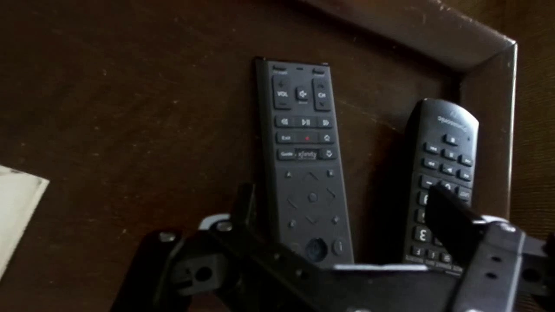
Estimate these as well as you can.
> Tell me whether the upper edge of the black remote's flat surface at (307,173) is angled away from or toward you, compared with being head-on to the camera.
away
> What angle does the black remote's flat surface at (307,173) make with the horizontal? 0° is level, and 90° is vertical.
4 deg
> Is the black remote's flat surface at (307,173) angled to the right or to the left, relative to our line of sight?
right
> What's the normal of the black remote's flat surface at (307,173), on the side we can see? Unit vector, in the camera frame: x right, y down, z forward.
[0.30, -0.19, -0.93]
